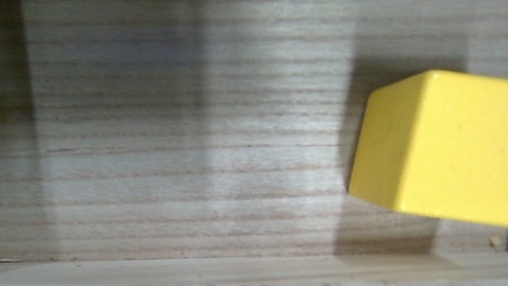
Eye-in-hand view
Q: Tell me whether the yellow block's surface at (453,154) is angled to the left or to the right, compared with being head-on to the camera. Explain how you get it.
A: Normal (right, down, forward): [0.10, -0.09, -0.99]
Result: To the right
